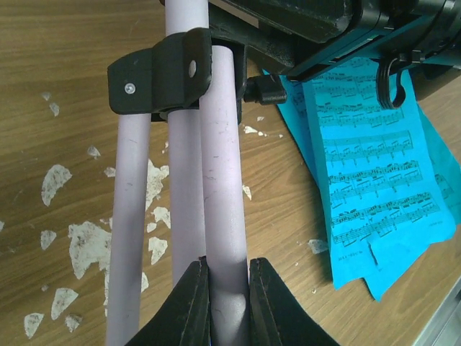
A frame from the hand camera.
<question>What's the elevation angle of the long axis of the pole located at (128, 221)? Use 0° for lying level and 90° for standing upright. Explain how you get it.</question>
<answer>Ends: lower (123, 345); upper (134, 112)
Axis, upper to lower (right, down, forward): x=-0.02, y=0.99, z=-0.10
Up: x=0.43, y=-0.28, z=-0.86
Result: 11°</answer>
